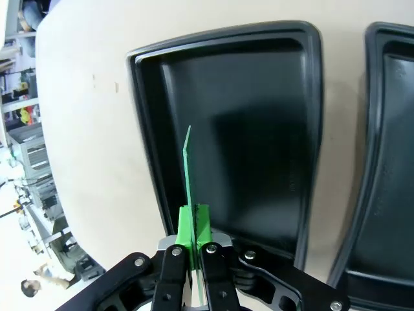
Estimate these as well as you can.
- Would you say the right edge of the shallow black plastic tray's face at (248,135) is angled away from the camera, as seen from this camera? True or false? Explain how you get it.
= Normal (right, down, forward): x=-0.56, y=0.29, z=-0.77
Result: false
